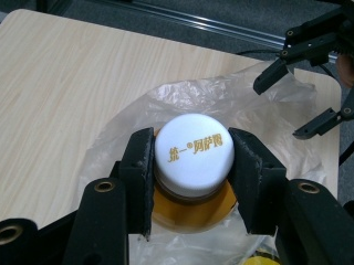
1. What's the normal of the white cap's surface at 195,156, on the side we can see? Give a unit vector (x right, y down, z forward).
(0.04, -0.38, -0.93)
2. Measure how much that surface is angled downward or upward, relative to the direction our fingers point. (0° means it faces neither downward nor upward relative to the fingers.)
41° up
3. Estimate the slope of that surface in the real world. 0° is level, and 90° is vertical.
2°
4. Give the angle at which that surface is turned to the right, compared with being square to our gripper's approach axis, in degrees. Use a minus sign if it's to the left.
1
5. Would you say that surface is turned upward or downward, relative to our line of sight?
Up
